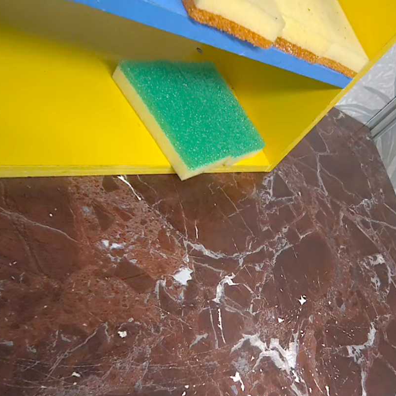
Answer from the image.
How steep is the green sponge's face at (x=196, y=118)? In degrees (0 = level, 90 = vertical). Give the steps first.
Normal (right, down, forward): x=0.49, y=-0.55, z=-0.67
Up: x=0.49, y=-0.56, z=-0.67
Result: 0 degrees
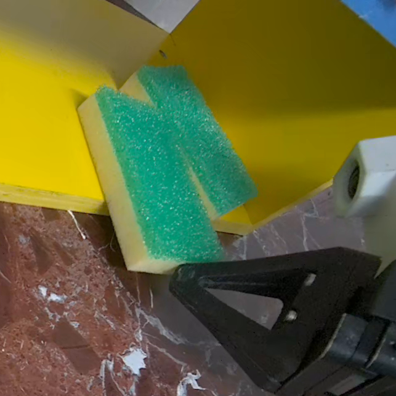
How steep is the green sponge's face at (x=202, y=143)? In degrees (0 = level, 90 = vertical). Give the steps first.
Normal (right, down, forward): x=0.76, y=-0.50, z=-0.41
Up: x=0.77, y=-0.53, z=-0.37
Result: 3 degrees
